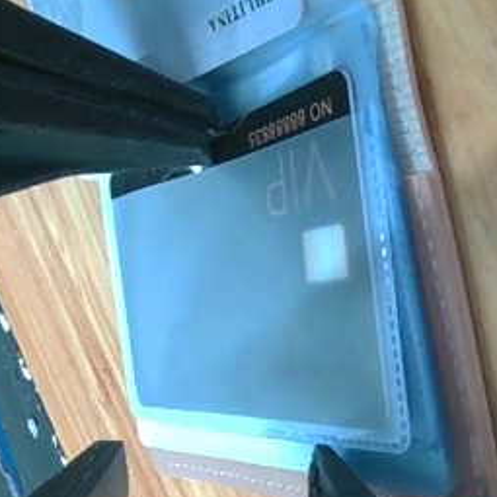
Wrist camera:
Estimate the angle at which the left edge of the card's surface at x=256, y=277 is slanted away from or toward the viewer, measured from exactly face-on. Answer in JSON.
{"direction": "away", "degrees": 53}

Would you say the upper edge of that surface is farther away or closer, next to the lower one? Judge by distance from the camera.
Closer.

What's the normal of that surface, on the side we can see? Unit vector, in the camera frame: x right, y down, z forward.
x=-0.79, y=0.13, z=-0.59

